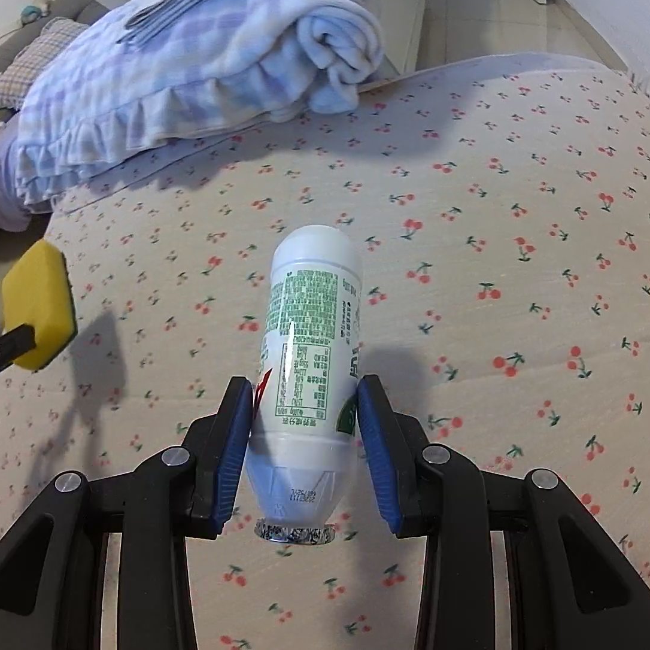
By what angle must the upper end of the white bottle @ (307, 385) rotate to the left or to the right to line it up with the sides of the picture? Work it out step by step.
Ends: upper (322, 225); lower (291, 543)
Result: turn it left by 6°
